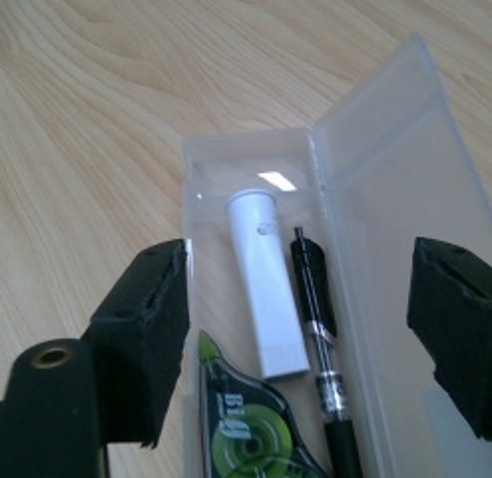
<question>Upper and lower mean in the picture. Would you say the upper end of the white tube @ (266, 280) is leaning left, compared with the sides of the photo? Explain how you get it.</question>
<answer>Ends: upper (246, 190); lower (287, 374)
Result: yes</answer>
